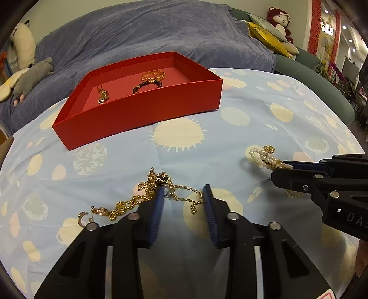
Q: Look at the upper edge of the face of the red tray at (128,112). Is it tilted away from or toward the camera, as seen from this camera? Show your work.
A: Normal (right, down, forward): [0.34, 0.72, -0.60]
Result: toward
